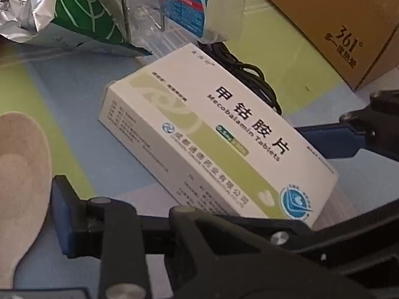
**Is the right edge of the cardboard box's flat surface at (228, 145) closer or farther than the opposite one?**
farther

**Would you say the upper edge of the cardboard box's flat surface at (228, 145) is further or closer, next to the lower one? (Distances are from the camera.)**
further

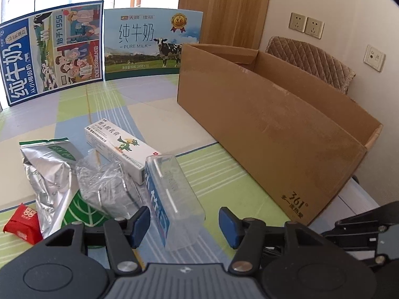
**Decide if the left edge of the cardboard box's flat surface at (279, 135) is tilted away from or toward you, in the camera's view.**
away

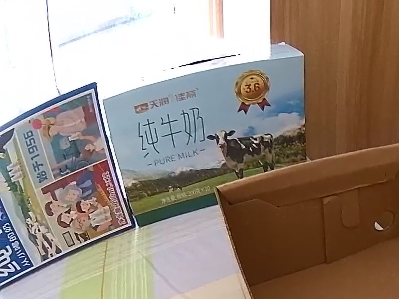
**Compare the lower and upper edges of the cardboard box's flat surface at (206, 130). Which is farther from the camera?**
lower

